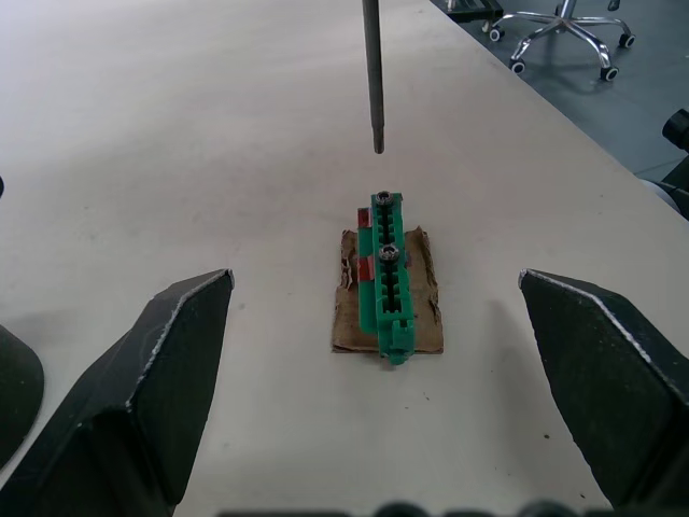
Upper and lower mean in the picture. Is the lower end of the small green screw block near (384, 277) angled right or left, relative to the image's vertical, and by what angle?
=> Right by 6 deg.
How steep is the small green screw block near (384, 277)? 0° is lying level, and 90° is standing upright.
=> 0 deg.
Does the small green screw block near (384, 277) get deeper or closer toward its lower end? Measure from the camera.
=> Closer.
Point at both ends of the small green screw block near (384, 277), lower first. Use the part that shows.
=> (393, 364) and (375, 191)
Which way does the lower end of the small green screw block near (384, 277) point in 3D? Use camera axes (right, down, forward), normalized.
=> (0.02, 0.75, -0.66)
